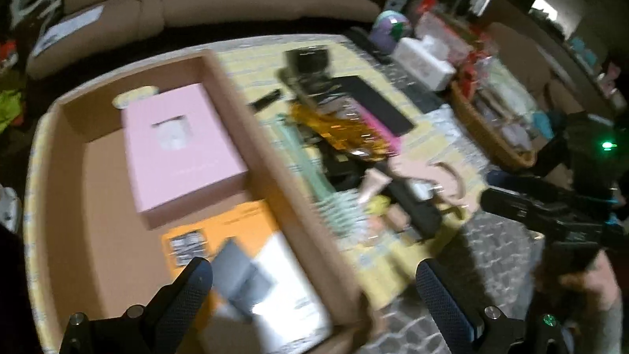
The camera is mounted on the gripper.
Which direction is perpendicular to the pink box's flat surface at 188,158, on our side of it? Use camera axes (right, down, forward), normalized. [0.25, -0.57, -0.78]
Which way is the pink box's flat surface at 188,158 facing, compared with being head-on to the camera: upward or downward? upward
